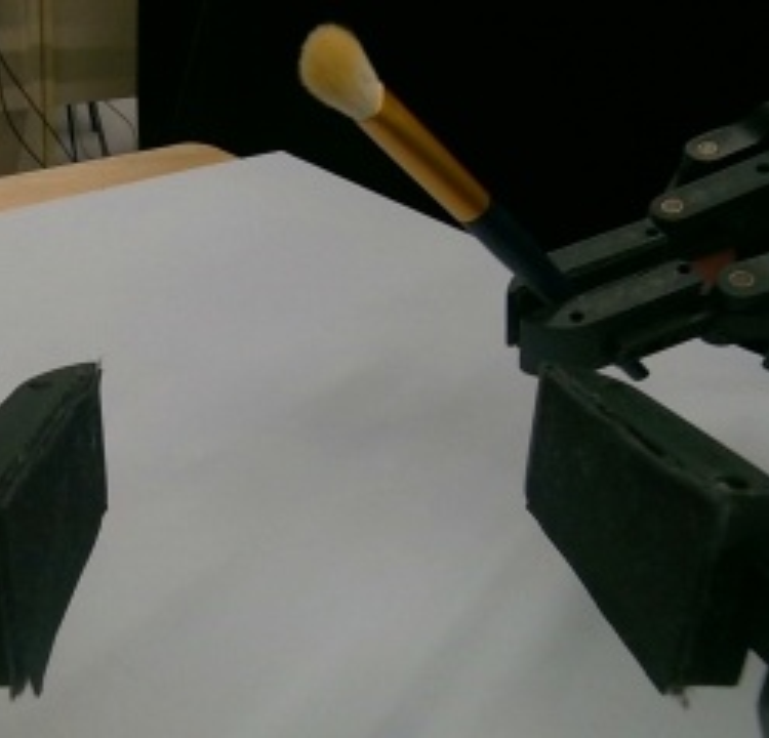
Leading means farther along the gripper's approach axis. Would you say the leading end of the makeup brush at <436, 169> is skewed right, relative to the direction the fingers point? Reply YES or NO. YES
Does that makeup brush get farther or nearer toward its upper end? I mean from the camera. Nearer
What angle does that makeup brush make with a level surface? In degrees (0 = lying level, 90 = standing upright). 33°
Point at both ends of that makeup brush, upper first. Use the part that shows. <307, 38> and <564, 300>
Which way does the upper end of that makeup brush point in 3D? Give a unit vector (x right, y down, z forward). x=-0.54, y=-0.31, z=-0.79
